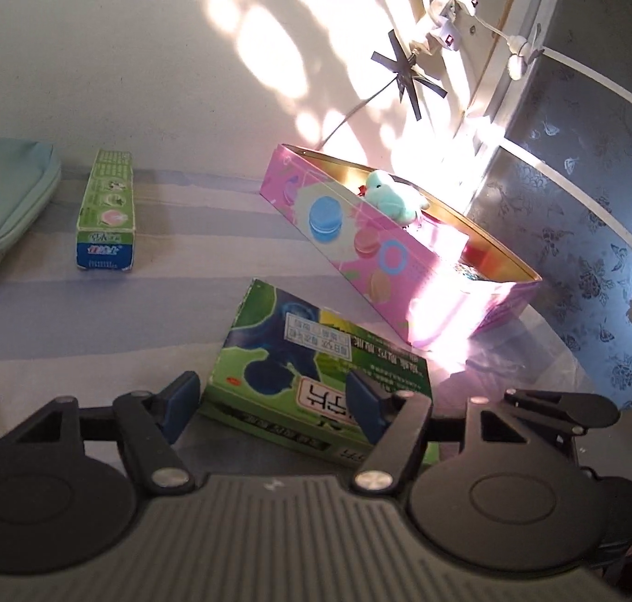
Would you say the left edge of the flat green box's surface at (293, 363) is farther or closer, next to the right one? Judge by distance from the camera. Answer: closer
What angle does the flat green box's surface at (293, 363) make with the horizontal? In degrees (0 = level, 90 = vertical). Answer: 6°
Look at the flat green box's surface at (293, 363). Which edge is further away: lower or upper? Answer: upper
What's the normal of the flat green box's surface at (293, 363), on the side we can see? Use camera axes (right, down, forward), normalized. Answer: [0.42, -0.70, -0.59]
